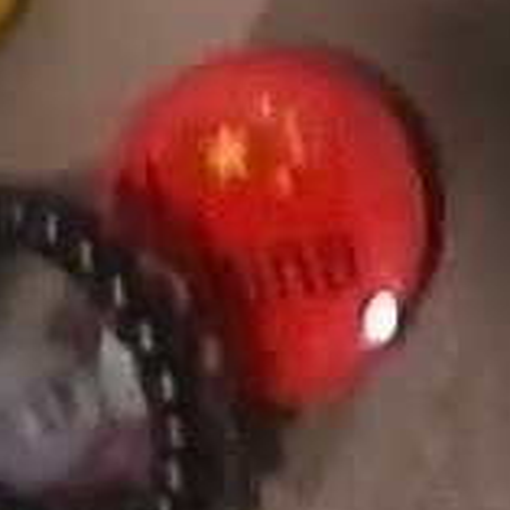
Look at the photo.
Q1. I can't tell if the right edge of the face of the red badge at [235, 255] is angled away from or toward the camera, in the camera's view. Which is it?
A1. Toward.

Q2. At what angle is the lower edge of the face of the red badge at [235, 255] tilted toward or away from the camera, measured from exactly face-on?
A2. Toward by 7 degrees.

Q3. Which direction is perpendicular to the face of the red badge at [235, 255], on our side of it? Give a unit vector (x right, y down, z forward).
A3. x=-0.52, y=-0.11, z=-0.85

